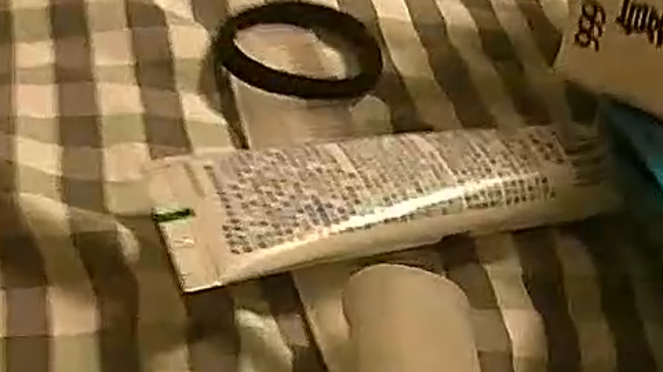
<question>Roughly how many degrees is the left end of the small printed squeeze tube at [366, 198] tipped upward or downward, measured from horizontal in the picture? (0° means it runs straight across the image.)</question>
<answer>down by 8 degrees</answer>
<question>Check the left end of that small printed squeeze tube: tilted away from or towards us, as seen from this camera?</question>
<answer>towards</answer>
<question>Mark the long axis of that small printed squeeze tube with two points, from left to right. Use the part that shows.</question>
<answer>[123, 239] and [609, 168]</answer>
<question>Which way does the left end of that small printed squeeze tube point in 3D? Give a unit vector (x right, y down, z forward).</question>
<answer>x=-0.93, y=0.14, z=-0.34</answer>
